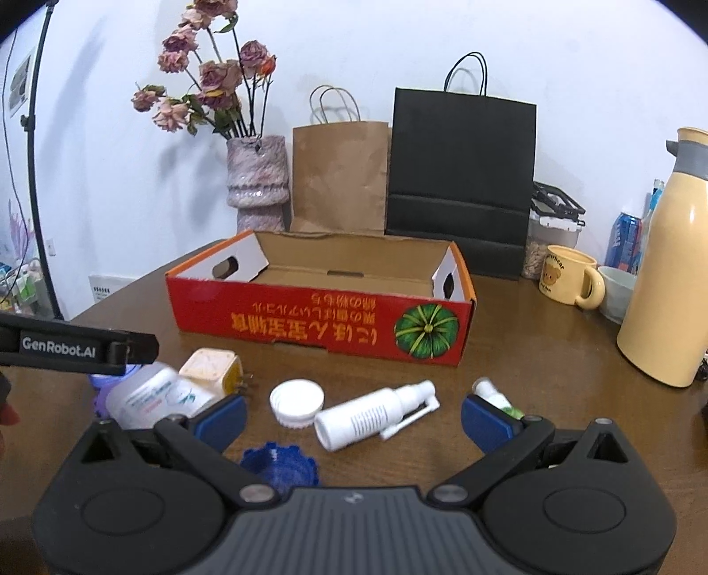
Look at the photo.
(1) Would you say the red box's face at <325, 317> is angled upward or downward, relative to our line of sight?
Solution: Down.
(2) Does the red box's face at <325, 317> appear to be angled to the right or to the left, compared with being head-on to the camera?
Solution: Left.
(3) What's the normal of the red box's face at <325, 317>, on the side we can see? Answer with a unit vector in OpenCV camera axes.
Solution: (-0.19, 0.41, -0.89)
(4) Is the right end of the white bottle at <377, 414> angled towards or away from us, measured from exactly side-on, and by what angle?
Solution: 32° away.
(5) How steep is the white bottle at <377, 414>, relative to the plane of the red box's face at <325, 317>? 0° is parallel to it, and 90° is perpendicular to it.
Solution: 40°.
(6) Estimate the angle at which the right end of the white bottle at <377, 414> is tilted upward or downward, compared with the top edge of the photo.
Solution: 17° up.
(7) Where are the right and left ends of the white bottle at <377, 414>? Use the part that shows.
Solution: <437, 394> and <316, 432>
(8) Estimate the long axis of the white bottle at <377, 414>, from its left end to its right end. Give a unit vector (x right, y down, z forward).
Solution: (0.85, -0.06, 0.52)
